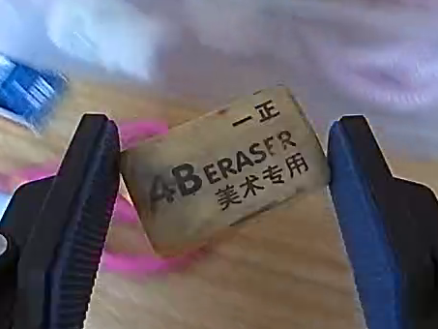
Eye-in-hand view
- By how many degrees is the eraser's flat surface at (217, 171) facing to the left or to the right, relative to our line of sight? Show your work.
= Normal (right, down, forward): (0.05, -0.17, -0.98)
Result: 3 degrees right
